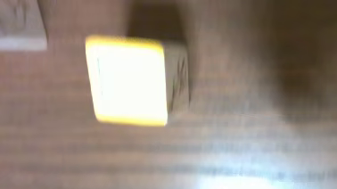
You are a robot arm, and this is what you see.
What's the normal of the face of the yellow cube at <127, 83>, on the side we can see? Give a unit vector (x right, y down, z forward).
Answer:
x=-0.35, y=0.20, z=-0.91
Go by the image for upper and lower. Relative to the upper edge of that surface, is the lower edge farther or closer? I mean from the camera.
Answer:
farther
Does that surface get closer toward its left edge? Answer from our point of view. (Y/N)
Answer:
N
